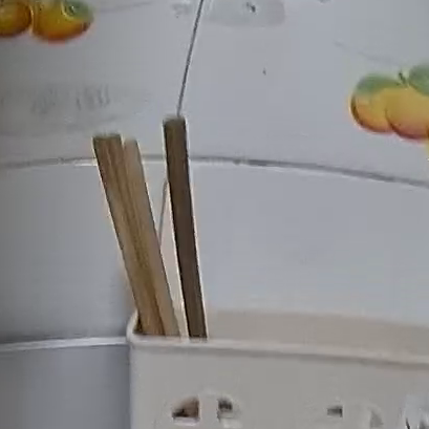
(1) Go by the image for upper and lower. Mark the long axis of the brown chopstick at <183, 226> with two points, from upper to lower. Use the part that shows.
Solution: <173, 115> and <198, 339>
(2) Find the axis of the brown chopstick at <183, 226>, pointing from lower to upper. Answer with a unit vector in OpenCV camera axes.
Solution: (-0.10, -0.90, -0.43)
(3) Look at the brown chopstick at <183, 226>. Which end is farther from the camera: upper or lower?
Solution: Lower.
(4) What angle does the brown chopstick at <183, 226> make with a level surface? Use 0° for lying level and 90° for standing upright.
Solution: 66 deg.
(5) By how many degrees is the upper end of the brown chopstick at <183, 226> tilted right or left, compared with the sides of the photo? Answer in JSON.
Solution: {"direction": "left", "degrees": 6}
